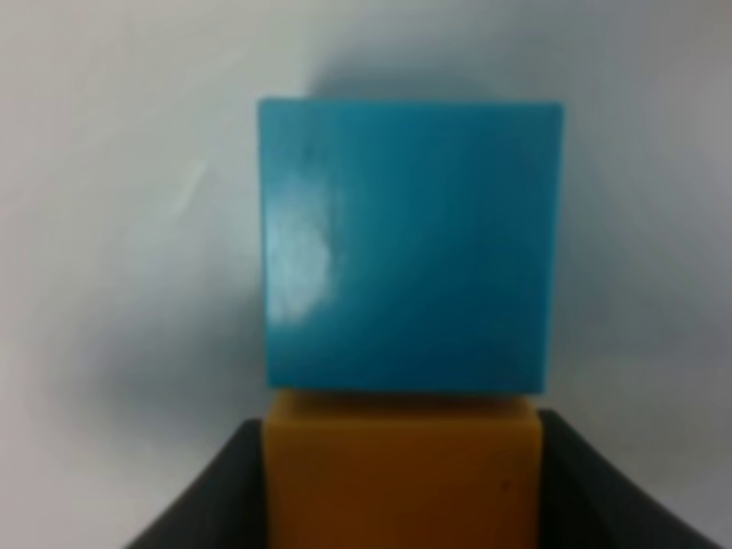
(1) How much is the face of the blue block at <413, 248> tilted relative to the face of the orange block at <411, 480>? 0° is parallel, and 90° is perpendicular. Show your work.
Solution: Normal (right, down, forward): (-0.05, 0.16, -0.99)
Other normal: (-0.03, 0.15, -0.99)
Result: 1°
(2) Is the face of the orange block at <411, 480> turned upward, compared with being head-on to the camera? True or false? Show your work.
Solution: Normal (right, down, forward): (-0.03, 0.15, -0.99)
Result: false
